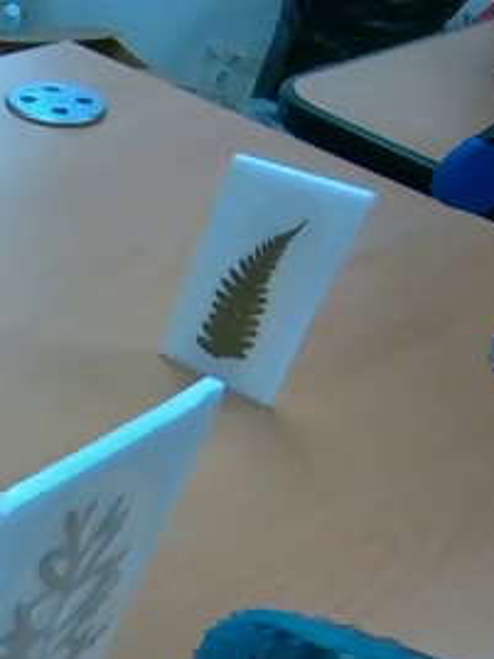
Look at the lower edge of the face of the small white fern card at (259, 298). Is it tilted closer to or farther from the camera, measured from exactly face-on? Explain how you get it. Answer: Normal (right, down, forward): x=-0.58, y=0.27, z=-0.77
Result: farther
